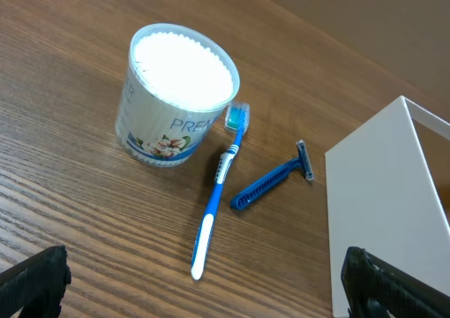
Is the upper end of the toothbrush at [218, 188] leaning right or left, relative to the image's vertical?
Right
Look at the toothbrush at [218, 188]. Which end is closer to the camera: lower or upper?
Lower
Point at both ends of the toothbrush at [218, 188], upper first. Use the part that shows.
[244, 103] and [191, 278]
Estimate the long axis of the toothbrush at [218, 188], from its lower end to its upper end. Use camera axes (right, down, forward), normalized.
x=0.23, y=-0.73, z=0.64
